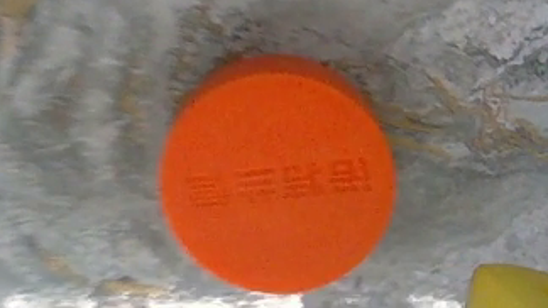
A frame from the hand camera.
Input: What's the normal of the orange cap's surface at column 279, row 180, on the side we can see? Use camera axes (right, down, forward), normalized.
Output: x=-0.02, y=0.30, z=-0.95
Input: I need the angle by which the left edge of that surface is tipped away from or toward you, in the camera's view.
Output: 0°.
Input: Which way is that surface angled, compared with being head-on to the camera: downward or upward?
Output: Down.
